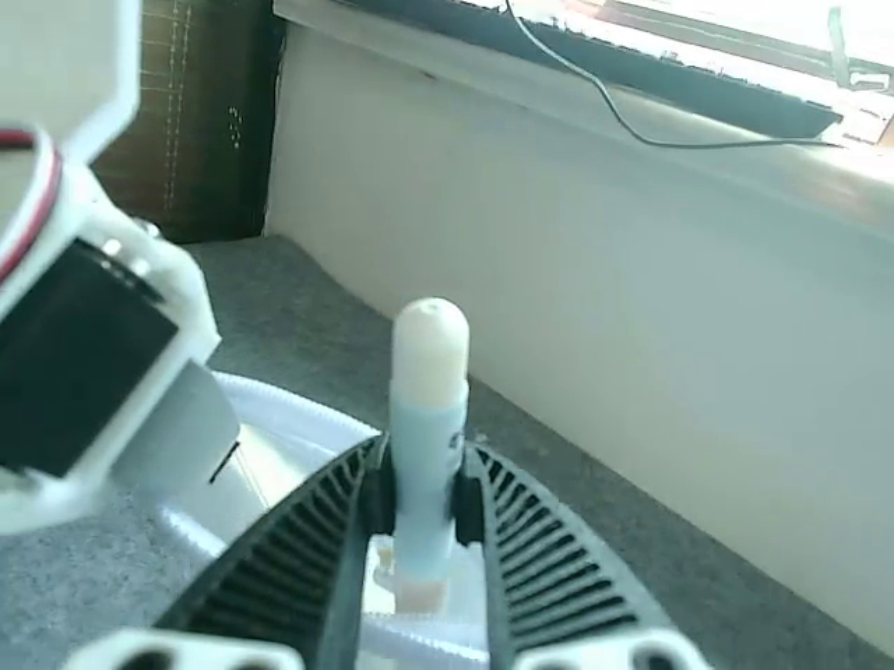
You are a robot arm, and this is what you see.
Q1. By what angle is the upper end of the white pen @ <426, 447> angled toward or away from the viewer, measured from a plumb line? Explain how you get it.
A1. Ends: upper <432, 298>; lower <420, 611>
Axis, lower to upper (right, down, forward): x=0.04, y=-0.91, z=-0.41
Up: x=0.22, y=-0.86, z=-0.47
Result: away from the viewer by 3°

